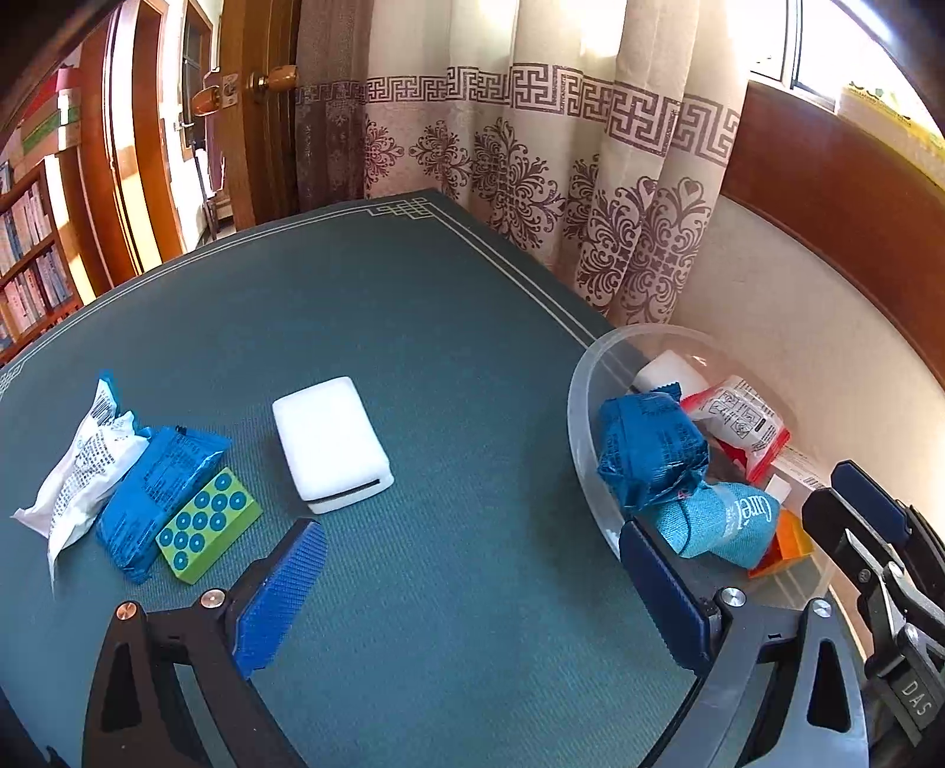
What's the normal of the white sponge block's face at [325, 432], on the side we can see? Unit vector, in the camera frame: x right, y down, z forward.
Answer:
x=0.14, y=-0.64, z=-0.75
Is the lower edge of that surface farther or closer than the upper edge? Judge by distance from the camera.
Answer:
closer
